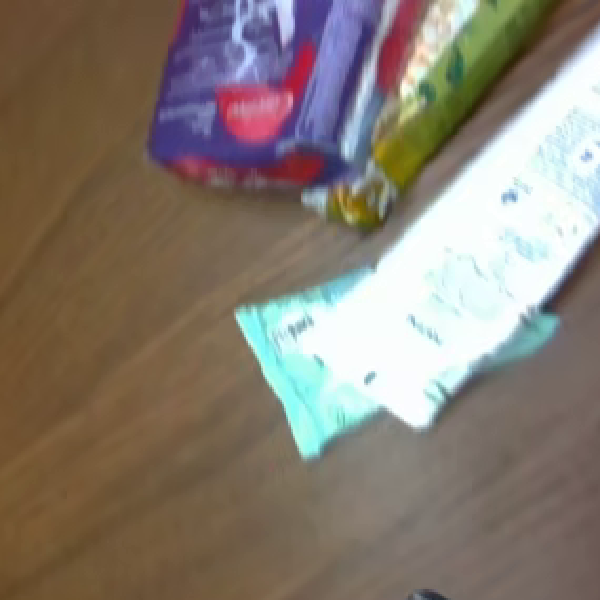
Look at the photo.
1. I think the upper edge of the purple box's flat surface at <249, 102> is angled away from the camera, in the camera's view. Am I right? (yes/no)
yes
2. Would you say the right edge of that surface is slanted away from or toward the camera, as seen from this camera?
toward the camera
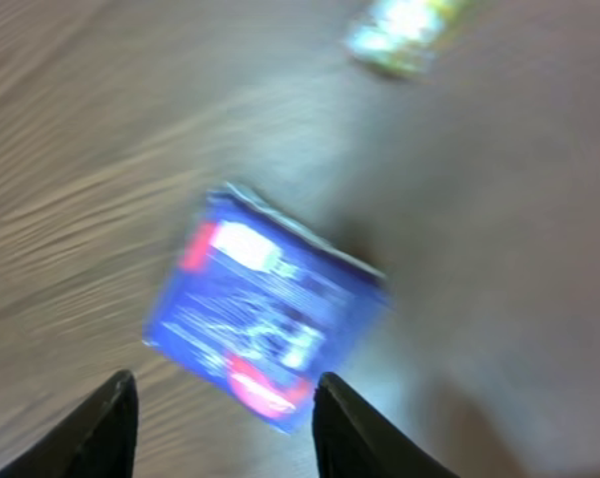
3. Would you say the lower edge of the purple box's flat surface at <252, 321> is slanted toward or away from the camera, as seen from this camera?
away from the camera
